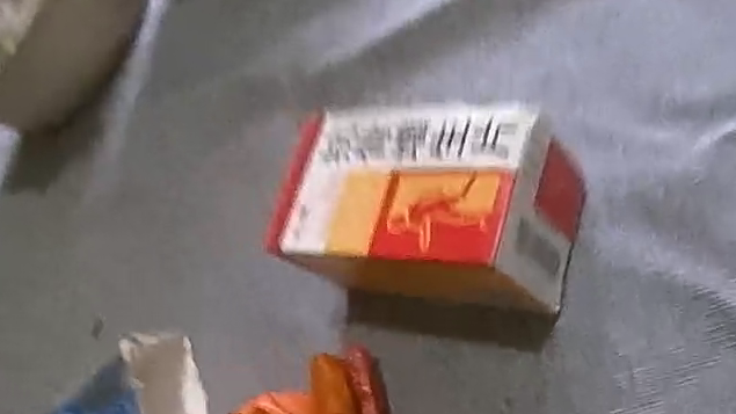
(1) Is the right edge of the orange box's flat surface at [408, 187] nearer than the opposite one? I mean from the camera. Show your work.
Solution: Normal (right, down, forward): [-0.57, -0.39, -0.72]
Result: yes
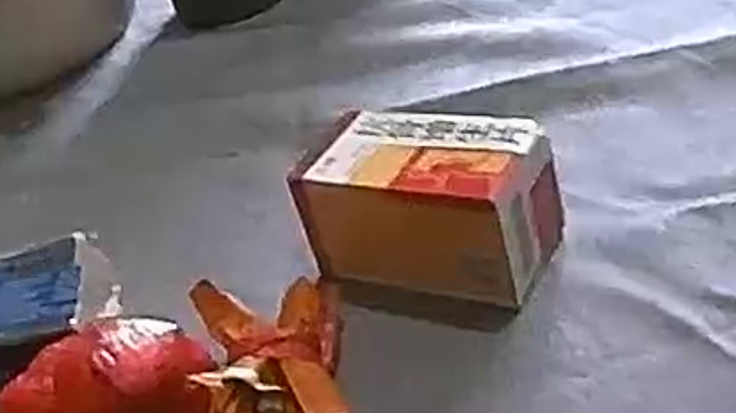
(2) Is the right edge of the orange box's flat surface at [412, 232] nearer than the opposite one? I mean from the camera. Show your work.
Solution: Normal (right, down, forward): [-0.47, 0.58, -0.67]
Result: yes
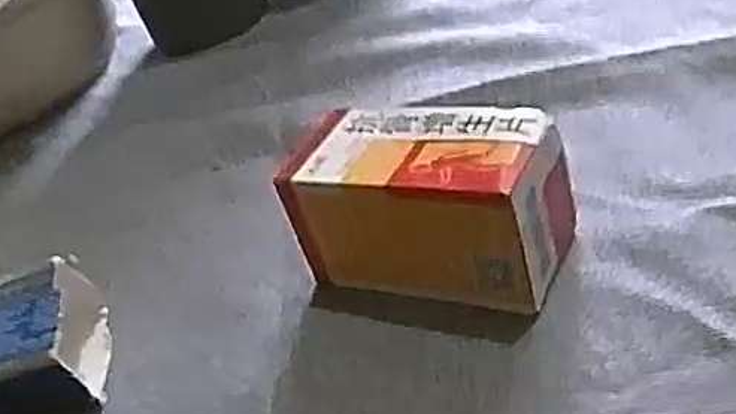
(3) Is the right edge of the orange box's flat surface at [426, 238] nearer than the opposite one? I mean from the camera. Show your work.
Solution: Normal (right, down, forward): [-0.42, 0.60, -0.68]
Result: yes
